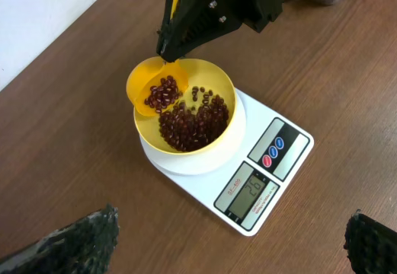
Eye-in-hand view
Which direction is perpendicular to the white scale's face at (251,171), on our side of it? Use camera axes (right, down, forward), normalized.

x=-0.15, y=-0.27, z=-0.95

